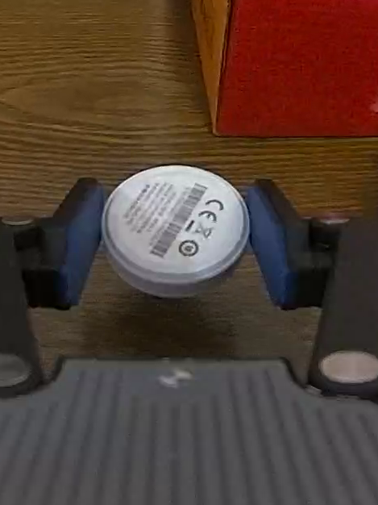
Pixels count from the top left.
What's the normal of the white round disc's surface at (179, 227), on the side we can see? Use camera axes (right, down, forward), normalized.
x=0.00, y=-0.54, z=-0.84

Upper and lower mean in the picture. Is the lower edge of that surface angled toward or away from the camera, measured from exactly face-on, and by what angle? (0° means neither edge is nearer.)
Toward the camera by 35 degrees.

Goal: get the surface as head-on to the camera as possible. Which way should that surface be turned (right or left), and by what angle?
Turn it right by 1 degree.

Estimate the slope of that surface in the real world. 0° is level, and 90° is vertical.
7 degrees.

